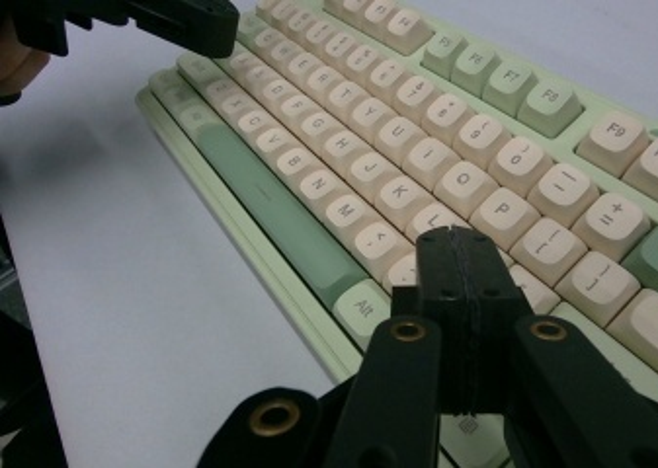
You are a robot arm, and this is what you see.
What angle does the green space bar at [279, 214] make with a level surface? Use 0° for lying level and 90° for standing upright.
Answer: 0°
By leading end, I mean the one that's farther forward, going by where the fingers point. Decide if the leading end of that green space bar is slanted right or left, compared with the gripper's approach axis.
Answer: left
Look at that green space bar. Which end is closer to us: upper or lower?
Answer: the lower end
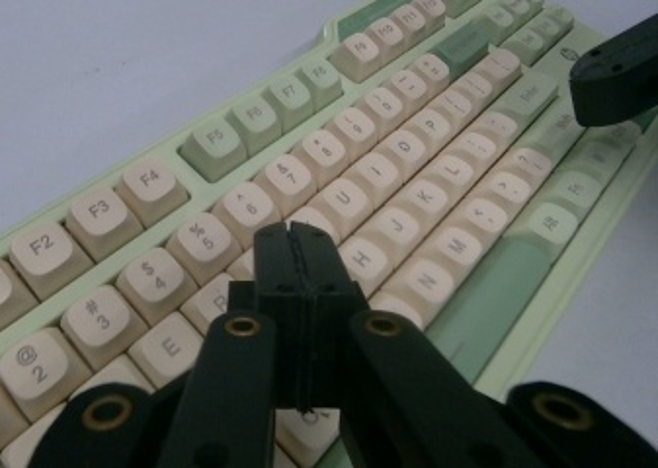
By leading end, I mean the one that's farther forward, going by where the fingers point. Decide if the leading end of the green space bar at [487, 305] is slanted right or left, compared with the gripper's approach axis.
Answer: right
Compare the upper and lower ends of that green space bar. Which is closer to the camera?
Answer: the lower end
